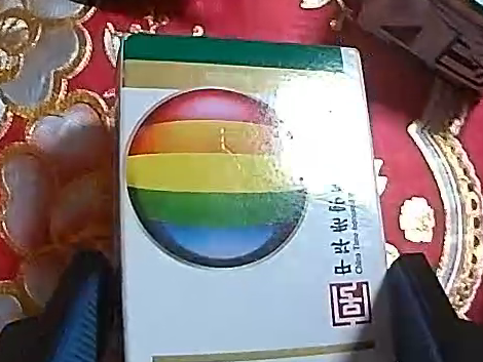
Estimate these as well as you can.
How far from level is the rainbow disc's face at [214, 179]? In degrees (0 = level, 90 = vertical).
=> 1°.
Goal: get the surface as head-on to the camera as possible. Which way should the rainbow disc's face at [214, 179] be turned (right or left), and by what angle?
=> Turn it left by 12°.
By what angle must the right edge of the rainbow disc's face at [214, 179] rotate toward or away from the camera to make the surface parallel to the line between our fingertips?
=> Turn it toward the camera by 14°.
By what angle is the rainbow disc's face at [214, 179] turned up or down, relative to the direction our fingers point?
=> Up by 37°.
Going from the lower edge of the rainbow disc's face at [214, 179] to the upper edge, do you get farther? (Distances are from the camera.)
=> Yes.
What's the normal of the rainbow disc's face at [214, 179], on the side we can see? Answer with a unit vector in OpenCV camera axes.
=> x=0.24, y=-0.26, z=-0.93
